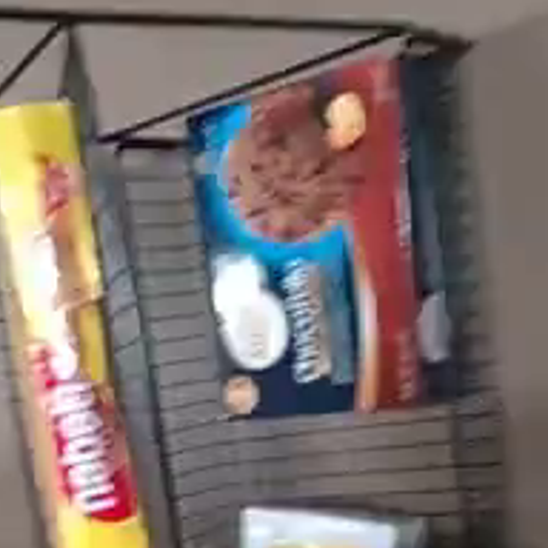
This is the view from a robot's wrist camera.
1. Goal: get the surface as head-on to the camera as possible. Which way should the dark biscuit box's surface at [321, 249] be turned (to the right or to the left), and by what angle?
turn it 32° right
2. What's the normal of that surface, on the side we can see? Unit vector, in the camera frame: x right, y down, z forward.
[-0.56, 0.03, -0.83]
